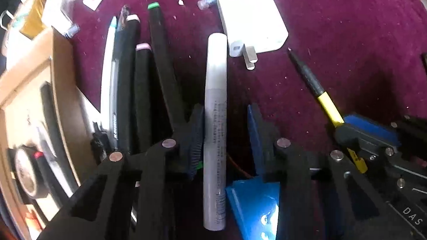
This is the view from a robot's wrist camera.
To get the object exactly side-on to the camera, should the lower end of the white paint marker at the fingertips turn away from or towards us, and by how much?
turn it 1° away from us
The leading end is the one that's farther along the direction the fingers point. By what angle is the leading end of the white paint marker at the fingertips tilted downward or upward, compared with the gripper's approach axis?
52° up
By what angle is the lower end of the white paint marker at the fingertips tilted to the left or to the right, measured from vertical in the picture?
1° left
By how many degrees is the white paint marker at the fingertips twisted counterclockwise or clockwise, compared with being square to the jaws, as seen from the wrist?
1° CW
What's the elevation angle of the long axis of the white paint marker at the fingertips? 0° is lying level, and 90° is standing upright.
1°
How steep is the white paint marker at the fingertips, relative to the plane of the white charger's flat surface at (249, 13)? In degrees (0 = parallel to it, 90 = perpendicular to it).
1°
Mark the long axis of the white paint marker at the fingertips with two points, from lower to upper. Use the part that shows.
(214, 231) and (217, 32)
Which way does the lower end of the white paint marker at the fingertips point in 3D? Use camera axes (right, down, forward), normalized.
(-0.02, 1.00, -0.08)
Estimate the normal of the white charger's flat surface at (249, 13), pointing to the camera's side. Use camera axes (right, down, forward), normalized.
(-0.04, -0.07, -1.00)
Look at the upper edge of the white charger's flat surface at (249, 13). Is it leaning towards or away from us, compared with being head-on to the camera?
away
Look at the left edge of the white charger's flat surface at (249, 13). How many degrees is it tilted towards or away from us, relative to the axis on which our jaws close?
1° towards
